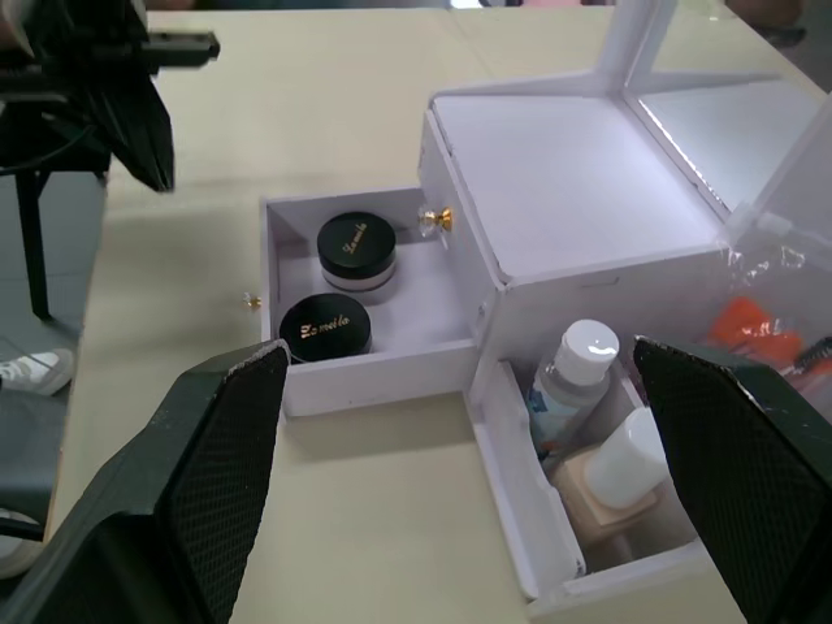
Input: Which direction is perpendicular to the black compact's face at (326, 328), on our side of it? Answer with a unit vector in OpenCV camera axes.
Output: x=0.07, y=-0.61, z=-0.79
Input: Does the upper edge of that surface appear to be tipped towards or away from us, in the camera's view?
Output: away
